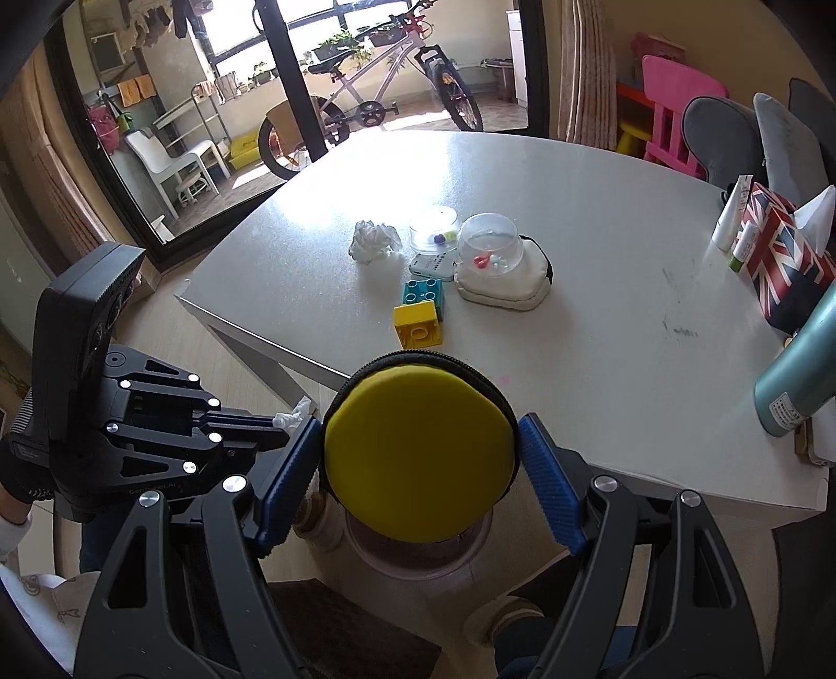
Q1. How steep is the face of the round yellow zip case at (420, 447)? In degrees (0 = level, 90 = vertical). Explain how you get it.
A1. Normal (right, down, forward): x=0.02, y=0.02, z=-1.00
Up: x=-0.18, y=-0.58, z=-0.80
Result: 39 degrees

